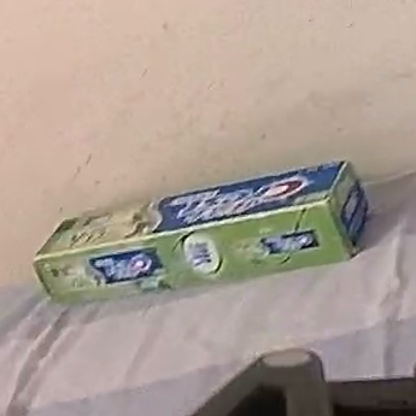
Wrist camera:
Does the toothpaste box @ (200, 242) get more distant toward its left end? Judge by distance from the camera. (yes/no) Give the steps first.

Ends: left (36, 282); right (368, 201)
Axis, right to left (right, down, forward): x=-0.83, y=0.21, z=0.52
Result: Yes.

